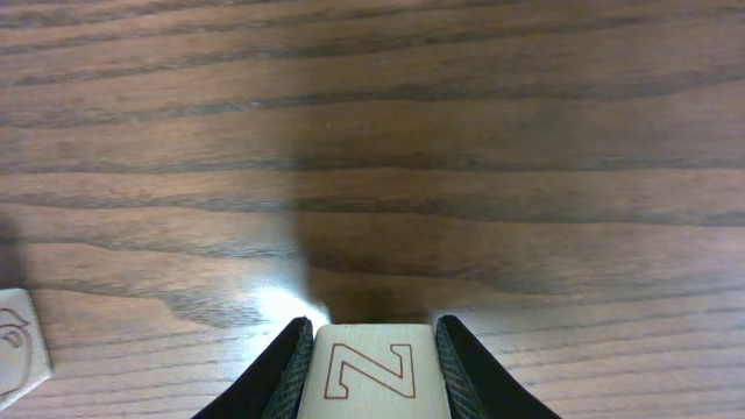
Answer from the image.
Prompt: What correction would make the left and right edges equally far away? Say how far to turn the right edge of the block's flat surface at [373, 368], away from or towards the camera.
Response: Turn it 2° towards the camera.

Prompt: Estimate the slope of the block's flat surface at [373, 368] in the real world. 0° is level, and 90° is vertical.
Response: 77°.

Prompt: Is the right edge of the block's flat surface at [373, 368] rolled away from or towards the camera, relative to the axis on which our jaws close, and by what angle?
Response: 1° away.

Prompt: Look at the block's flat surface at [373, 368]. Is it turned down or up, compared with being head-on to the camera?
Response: Up.

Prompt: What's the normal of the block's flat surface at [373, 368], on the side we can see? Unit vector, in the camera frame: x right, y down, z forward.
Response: (0.02, -0.91, -0.41)

